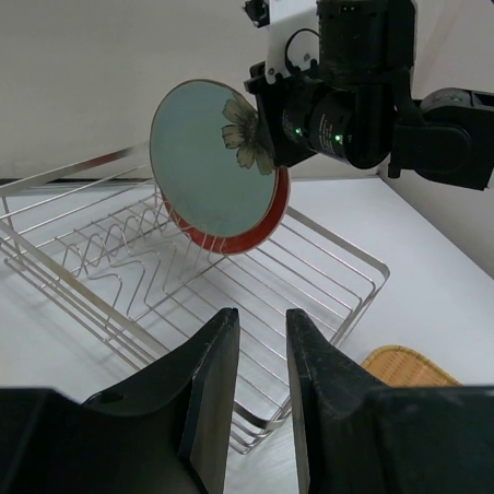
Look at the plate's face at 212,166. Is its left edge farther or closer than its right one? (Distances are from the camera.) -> farther
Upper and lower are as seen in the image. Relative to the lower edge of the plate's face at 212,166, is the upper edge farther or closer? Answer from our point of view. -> closer
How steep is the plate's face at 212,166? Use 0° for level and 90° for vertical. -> 85 degrees
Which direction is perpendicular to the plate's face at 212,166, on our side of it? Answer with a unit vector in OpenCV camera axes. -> x=-0.38, y=0.42, z=-0.82
